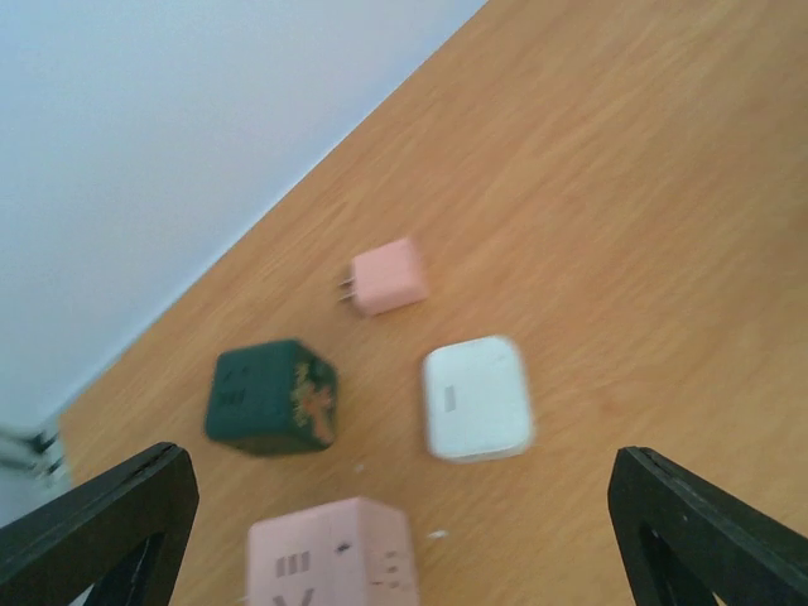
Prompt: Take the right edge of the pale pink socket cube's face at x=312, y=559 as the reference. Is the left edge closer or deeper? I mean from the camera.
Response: Deeper.

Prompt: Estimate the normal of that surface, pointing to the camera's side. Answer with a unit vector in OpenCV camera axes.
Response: x=-0.39, y=-0.48, z=-0.79

